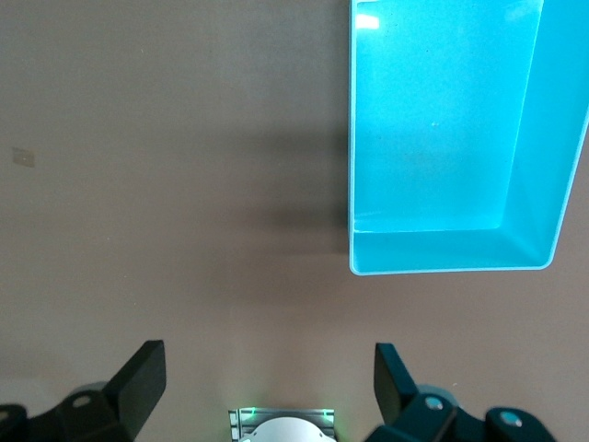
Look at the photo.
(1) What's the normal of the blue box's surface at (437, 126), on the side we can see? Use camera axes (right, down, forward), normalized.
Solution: x=-0.03, y=0.37, z=-0.93
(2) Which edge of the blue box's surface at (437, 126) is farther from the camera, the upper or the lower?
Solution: Lower
